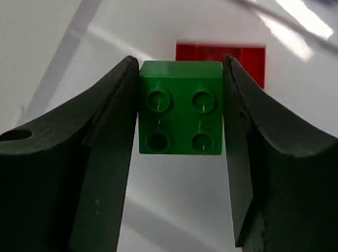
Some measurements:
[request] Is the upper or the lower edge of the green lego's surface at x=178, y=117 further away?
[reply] The lower edge
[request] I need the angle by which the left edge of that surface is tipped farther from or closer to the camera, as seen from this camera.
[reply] Farther from the camera by 3 deg
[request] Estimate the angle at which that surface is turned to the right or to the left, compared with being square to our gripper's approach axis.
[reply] 0 deg
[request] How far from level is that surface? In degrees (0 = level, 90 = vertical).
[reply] 15 deg
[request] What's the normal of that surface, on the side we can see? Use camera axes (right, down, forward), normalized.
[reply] [-0.08, 0.45, -0.89]
